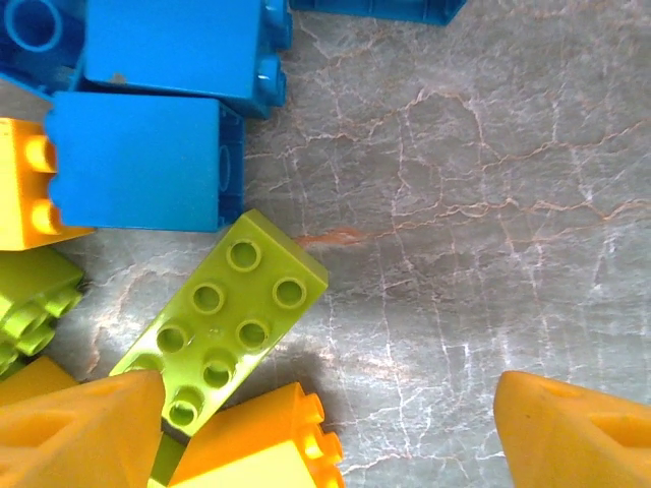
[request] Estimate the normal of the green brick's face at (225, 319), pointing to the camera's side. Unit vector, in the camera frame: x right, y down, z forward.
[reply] (-0.03, 0.17, -0.98)
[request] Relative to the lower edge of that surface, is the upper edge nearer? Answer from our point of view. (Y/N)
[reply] Y
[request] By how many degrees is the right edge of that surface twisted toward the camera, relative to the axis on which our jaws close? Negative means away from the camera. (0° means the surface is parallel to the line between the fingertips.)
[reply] 1
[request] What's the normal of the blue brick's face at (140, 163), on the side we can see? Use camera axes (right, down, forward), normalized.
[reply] (-0.02, 0.18, -0.98)
